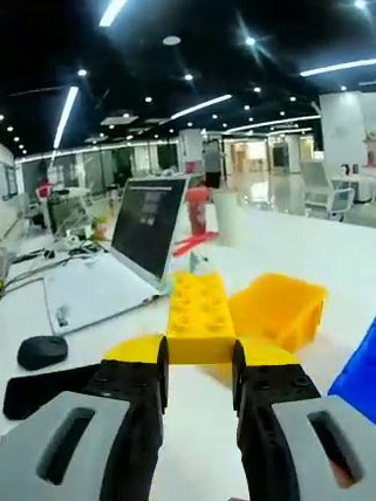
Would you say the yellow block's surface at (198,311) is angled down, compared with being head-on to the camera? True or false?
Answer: false
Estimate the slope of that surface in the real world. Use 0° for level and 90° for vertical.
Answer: 3 degrees
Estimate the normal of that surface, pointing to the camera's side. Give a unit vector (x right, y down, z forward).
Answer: x=-0.06, y=-0.93, z=-0.37
